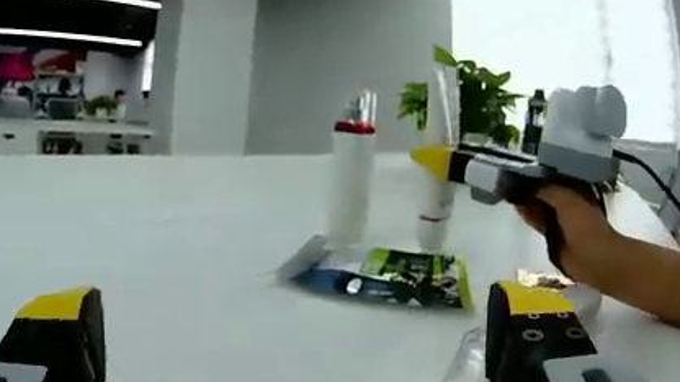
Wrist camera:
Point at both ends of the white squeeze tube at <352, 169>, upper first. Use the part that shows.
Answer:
<359, 90> and <342, 247>
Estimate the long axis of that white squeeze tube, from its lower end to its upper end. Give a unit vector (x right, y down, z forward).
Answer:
x=0.10, y=-0.98, z=-0.19
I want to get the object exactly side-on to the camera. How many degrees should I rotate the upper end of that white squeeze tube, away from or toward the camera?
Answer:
turn it 7° away from the camera
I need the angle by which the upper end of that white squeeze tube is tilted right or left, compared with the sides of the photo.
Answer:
6° right
